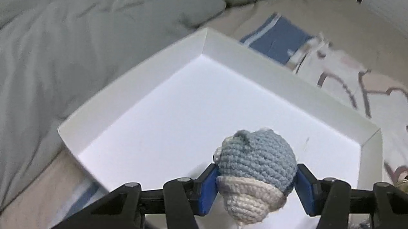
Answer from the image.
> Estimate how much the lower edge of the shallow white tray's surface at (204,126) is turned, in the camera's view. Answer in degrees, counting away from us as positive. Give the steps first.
Normal (right, down, forward): (0.16, -0.64, -0.75)
Result: -38
